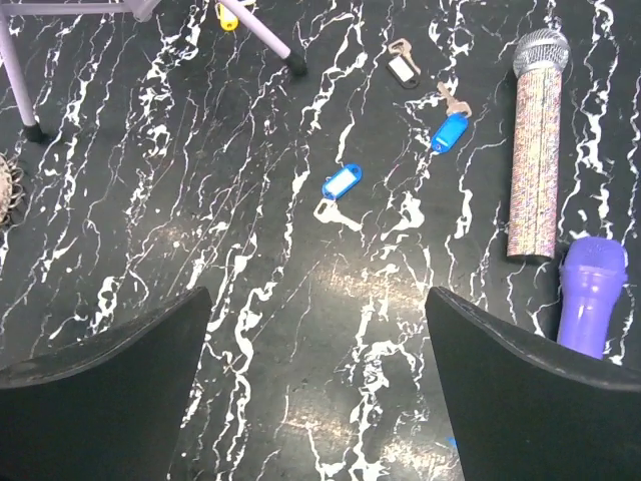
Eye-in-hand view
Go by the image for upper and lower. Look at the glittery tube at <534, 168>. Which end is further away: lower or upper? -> upper
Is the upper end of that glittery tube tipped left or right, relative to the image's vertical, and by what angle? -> right by 3 deg
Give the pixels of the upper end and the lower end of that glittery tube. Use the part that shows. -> <539, 68> and <529, 260>
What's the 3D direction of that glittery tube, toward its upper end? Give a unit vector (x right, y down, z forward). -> [0.14, -0.98, 0.17]
